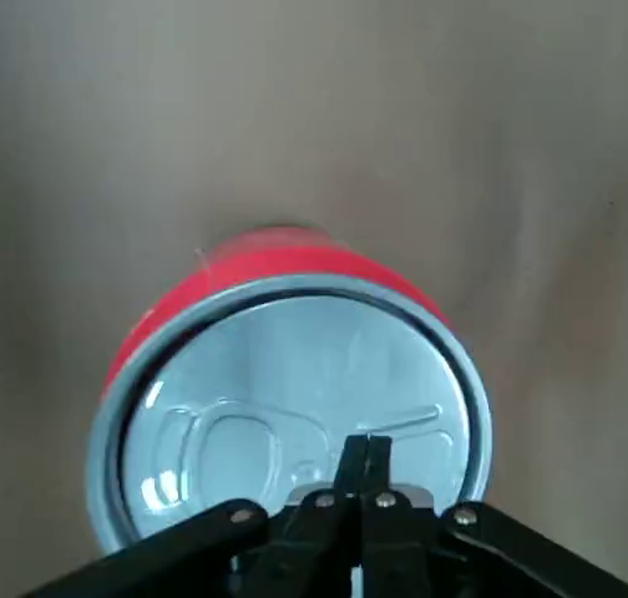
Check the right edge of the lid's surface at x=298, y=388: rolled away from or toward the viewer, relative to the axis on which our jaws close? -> away from the viewer
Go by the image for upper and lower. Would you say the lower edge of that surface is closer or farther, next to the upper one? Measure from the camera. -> farther
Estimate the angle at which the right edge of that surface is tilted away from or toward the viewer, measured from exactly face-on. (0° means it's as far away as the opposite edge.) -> toward the viewer by 3°
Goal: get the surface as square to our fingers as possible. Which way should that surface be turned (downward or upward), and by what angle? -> turn it upward by 5°
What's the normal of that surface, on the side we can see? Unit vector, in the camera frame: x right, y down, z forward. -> [-0.02, 0.20, -0.98]
